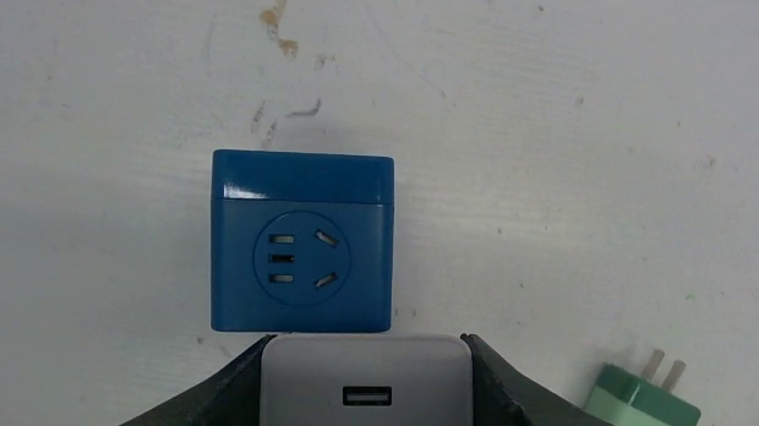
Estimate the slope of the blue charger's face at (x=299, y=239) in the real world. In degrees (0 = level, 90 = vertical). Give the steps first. Normal (right, down, forward): (0.07, -0.05, -1.00)
Up: (0.09, -0.03, -1.00)
Result: 1°.
